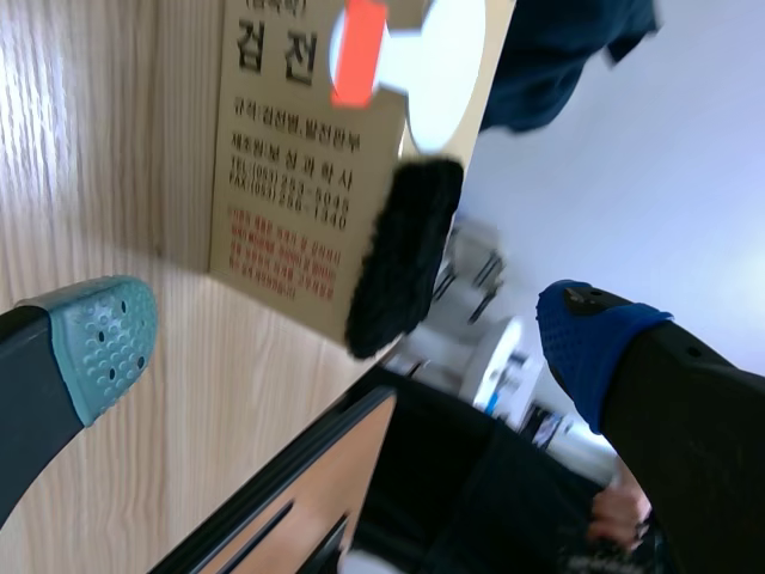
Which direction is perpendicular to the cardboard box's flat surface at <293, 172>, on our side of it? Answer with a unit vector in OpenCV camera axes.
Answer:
x=-0.52, y=0.28, z=-0.81
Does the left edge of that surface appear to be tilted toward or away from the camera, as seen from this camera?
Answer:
away
